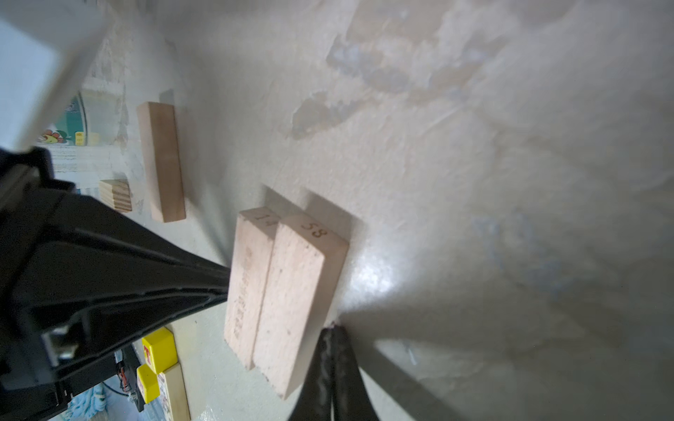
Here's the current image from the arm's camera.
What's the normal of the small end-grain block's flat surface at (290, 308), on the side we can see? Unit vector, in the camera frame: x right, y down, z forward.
x=-0.59, y=0.15, z=-0.80
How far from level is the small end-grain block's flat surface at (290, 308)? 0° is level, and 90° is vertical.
1°
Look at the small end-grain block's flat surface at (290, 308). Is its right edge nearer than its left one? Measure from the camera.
yes
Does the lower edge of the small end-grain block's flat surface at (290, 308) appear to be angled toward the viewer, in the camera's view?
no
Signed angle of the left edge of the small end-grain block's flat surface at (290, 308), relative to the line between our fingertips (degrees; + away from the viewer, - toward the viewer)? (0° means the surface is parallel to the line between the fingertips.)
37
